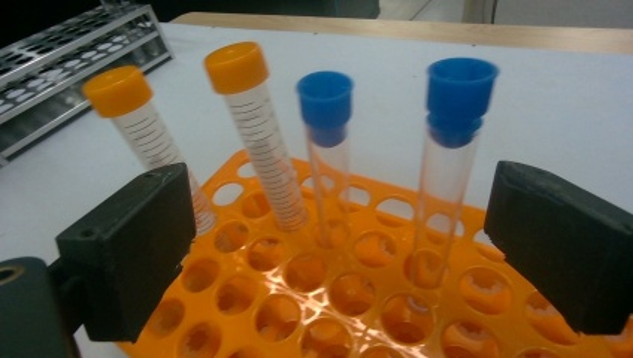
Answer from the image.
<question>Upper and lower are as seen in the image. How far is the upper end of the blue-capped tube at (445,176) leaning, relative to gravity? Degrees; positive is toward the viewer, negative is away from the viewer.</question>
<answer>-2</answer>
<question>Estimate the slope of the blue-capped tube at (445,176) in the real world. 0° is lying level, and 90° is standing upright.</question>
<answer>87 degrees</answer>
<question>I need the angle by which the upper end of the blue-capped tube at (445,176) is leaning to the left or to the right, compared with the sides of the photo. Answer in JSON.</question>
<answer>{"direction": "right", "degrees": 11}</answer>
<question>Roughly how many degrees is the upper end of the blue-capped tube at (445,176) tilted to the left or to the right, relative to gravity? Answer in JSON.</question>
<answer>{"direction": "right", "degrees": 2}</answer>
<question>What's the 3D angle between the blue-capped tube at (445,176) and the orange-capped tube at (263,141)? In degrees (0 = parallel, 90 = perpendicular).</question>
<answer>5 degrees</answer>
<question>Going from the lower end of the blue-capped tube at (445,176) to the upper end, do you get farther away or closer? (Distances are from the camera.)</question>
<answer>closer</answer>
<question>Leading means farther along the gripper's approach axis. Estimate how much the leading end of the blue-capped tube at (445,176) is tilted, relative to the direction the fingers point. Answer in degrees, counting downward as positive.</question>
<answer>64</answer>
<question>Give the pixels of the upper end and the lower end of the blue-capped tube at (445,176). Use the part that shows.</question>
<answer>(467,59) and (423,288)</answer>
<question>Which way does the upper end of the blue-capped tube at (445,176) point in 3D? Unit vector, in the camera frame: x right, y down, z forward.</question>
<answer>x=-0.14, y=-0.71, z=-0.69</answer>
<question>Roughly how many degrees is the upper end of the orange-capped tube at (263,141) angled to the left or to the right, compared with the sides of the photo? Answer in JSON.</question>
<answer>{"direction": "left", "degrees": 21}</answer>
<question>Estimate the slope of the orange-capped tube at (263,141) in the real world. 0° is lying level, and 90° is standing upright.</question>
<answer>85 degrees</answer>
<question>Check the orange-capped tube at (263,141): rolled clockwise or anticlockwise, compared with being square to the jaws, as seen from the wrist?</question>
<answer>anticlockwise</answer>
